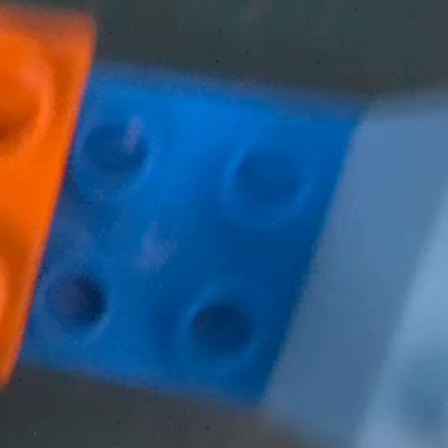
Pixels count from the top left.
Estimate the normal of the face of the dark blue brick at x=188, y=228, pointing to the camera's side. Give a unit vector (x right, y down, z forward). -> (0.40, 0.04, -0.92)
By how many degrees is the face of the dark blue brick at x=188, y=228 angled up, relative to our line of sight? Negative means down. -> -3
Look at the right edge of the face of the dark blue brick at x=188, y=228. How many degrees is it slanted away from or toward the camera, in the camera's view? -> 22° away.
